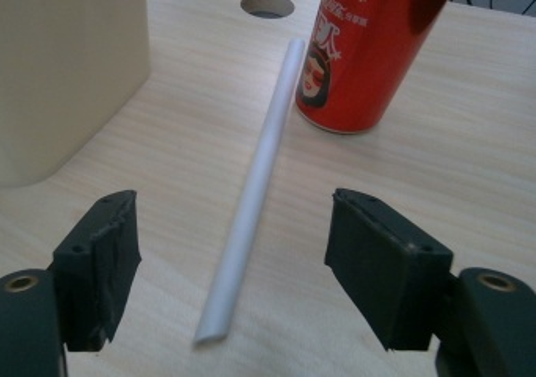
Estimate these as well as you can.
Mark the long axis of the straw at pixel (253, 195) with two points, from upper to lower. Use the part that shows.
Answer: (298, 38) and (208, 349)
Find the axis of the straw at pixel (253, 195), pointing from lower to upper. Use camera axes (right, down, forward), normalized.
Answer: x=0.20, y=-0.77, z=0.61
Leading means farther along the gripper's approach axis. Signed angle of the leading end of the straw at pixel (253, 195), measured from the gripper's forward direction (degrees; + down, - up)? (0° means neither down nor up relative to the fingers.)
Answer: -36
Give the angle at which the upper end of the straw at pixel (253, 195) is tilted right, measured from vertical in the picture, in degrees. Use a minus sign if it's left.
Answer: 16
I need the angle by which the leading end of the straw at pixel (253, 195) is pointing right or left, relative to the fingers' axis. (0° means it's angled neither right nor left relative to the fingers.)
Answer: right by 22°
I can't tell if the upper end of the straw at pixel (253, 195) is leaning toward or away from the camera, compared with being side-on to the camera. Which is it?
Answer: away from the camera
